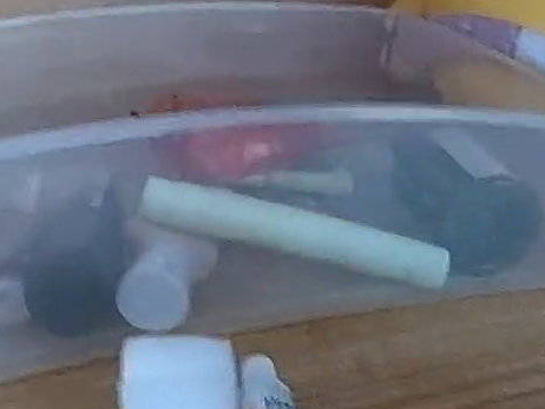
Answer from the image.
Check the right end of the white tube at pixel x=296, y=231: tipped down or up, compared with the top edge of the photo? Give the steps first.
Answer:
Ends: right x=448, y=274; left x=142, y=195
Result: down
